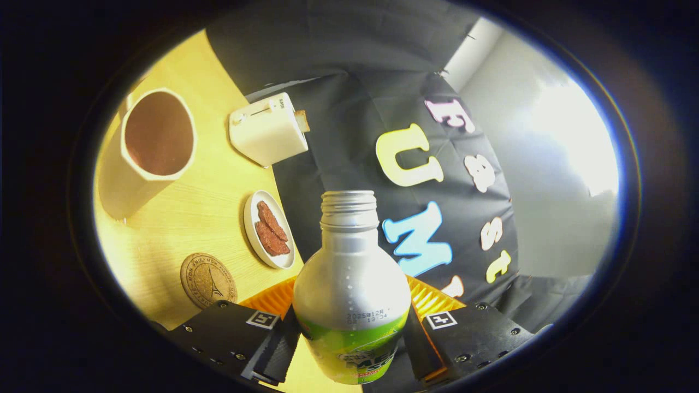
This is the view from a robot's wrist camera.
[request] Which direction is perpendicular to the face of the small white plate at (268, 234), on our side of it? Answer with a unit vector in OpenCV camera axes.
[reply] [0.92, -0.39, 0.01]
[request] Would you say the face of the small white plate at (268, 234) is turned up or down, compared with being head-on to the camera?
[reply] up
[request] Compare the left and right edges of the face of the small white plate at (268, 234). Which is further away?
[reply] right
